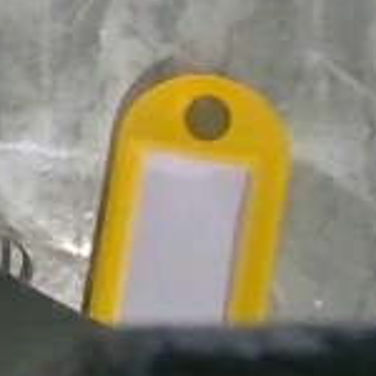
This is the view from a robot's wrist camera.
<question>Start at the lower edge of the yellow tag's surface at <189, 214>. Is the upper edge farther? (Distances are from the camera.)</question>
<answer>no</answer>
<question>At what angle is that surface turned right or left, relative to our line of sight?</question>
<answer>right by 20 degrees</answer>
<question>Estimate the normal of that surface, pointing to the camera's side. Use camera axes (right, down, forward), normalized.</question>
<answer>[0.34, 0.16, -0.93]</answer>
